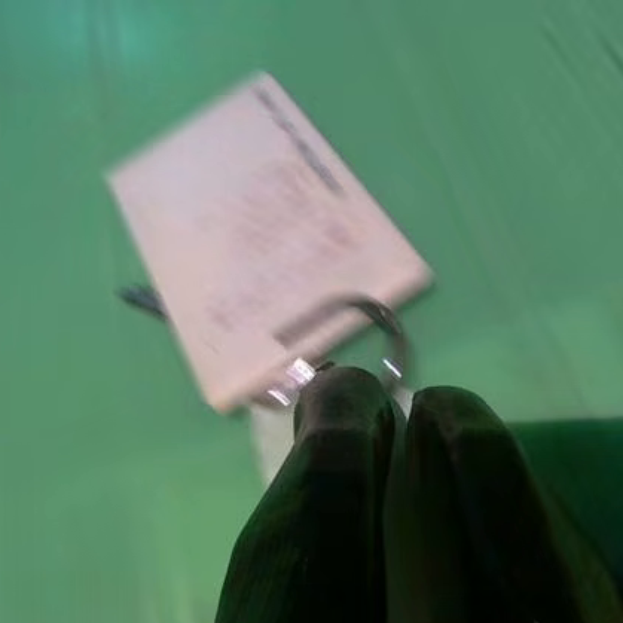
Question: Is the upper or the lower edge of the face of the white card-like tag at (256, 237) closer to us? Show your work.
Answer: Normal (right, down, forward): x=-0.33, y=-0.42, z=-0.85
Result: Lower

